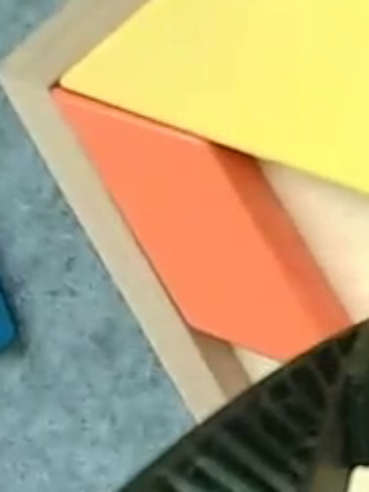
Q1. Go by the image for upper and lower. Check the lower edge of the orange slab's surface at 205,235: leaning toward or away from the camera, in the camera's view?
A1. Away.

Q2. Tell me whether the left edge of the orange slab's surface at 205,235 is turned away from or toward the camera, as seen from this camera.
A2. Away.

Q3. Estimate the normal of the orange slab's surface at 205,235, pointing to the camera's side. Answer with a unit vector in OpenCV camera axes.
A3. x=-0.64, y=0.29, z=-0.71

